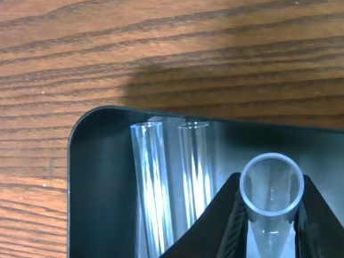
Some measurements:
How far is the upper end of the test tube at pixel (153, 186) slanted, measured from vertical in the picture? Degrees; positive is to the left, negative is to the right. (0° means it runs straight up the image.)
5
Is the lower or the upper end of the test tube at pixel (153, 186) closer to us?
upper
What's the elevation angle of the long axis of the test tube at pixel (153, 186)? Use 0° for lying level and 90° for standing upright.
5°
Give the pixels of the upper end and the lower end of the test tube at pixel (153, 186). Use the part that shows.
(147, 122) and (159, 256)
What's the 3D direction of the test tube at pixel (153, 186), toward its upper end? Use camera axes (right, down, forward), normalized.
[-0.08, -0.98, -0.21]
